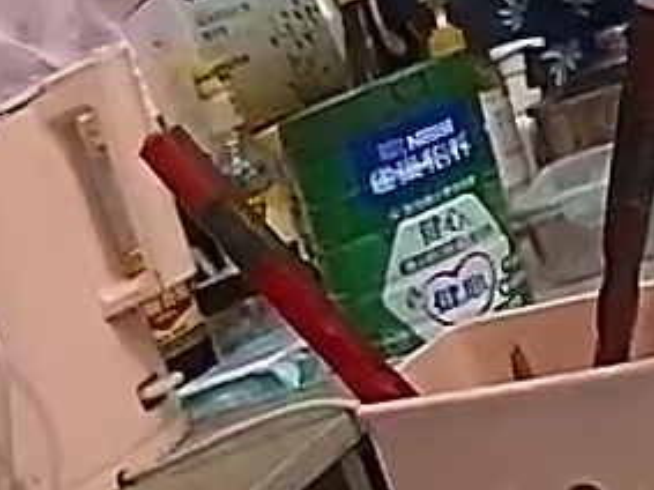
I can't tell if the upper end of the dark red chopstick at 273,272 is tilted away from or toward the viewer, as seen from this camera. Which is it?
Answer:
Toward
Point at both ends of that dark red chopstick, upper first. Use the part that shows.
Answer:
151,134 and 400,409
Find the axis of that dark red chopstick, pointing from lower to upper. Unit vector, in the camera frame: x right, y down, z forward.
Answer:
x=-0.68, y=-0.72, z=-0.15
